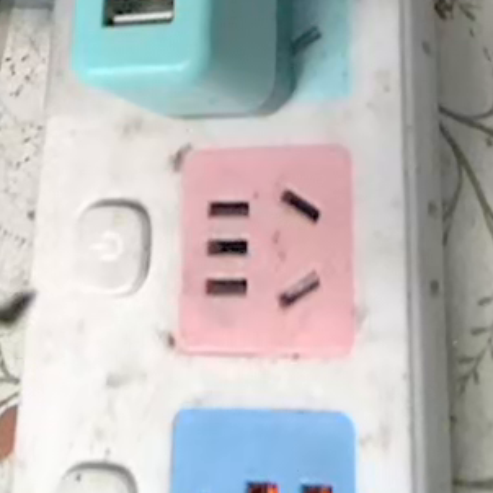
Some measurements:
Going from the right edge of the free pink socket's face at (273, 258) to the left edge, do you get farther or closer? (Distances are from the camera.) farther
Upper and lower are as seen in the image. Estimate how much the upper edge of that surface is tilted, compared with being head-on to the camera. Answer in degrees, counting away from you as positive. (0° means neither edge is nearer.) 0
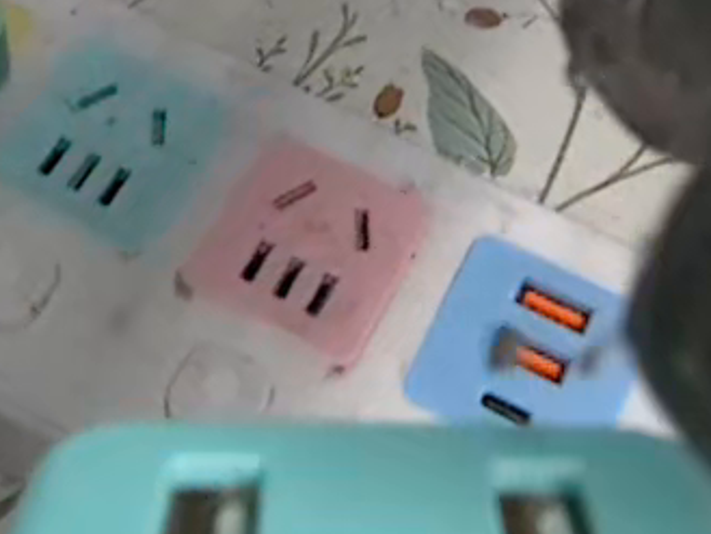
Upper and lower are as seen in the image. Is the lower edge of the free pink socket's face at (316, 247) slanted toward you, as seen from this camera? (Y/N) Y
